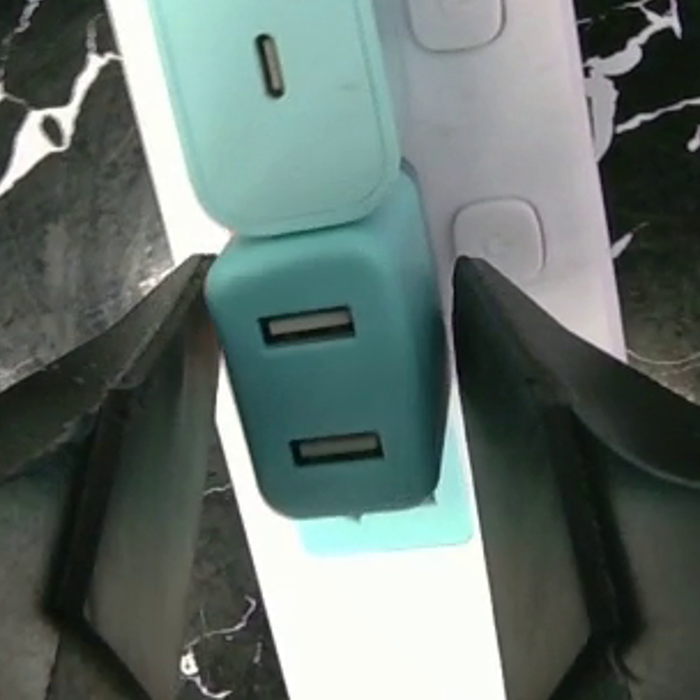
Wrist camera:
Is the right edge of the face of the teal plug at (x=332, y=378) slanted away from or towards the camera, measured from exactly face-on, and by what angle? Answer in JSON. {"direction": "towards", "degrees": 6}
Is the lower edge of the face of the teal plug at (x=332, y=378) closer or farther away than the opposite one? farther away
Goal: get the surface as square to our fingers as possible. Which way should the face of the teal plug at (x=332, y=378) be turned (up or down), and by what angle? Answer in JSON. {"turn": "down", "degrees": 36}
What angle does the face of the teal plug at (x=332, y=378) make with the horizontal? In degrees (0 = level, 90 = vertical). 4 degrees
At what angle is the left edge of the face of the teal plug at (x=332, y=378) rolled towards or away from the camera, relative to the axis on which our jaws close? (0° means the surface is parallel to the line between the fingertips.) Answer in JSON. {"direction": "away", "degrees": 5}
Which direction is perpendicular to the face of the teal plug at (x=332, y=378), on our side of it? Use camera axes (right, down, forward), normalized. (-0.08, 0.43, -0.90)
